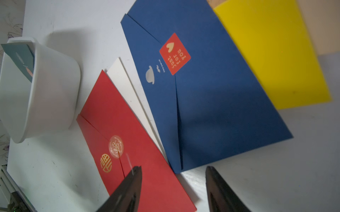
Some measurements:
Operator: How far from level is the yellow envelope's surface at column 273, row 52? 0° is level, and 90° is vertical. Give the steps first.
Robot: Normal (right, down, forward): (-0.45, -0.03, -0.89)
Up: (-0.47, -0.06, -0.88)
Result: 2 deg.
